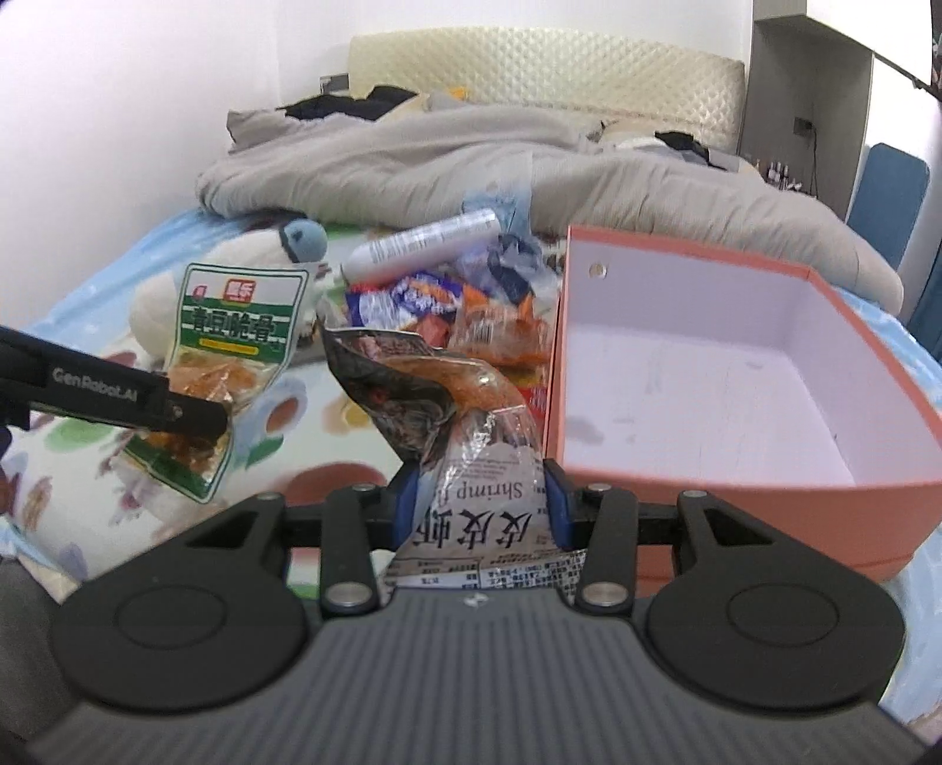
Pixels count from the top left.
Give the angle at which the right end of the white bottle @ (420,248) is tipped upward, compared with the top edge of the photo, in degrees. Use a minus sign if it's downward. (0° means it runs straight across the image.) 20
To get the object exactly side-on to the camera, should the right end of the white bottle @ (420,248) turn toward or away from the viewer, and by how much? Turn it 8° toward the viewer
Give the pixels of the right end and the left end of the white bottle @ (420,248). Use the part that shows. (499,221) and (343,277)
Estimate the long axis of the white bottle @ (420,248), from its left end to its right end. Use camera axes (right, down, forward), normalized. (0.92, -0.38, 0.14)
